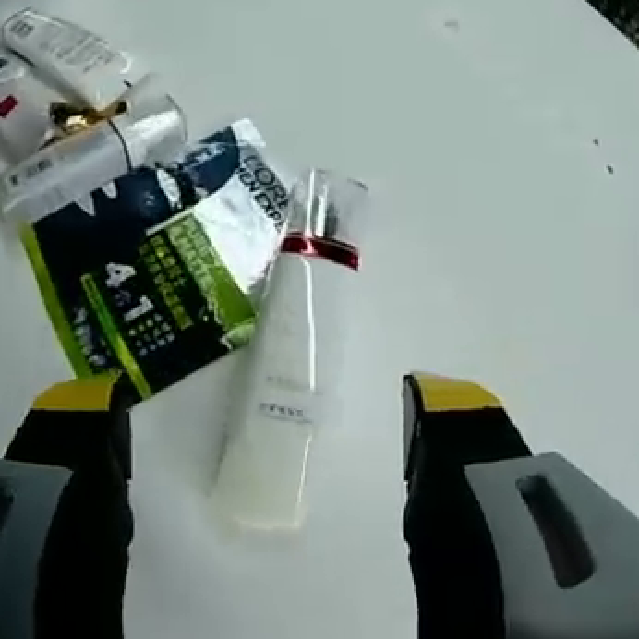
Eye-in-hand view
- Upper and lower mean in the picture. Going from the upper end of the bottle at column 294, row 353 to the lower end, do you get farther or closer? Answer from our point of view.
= Closer
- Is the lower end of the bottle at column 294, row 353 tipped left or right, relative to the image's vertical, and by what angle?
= 13° left
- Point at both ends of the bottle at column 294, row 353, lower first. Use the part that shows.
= column 250, row 529 and column 330, row 172
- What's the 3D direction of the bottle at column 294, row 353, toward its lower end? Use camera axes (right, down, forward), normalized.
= x=-0.17, y=0.94, z=-0.30
